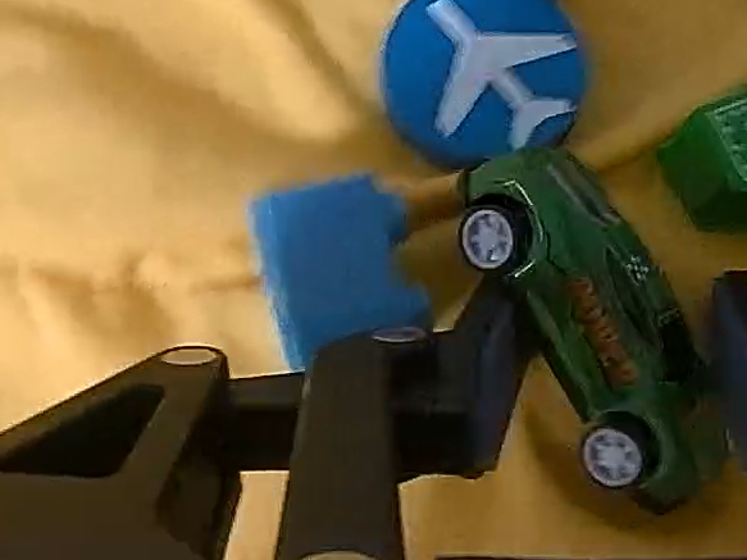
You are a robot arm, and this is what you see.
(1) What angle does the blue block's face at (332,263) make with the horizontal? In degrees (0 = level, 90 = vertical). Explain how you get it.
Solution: Normal (right, down, forward): x=0.08, y=-0.16, z=-0.98
Up: x=0.00, y=-0.23, z=-0.97
Result: 6 degrees.
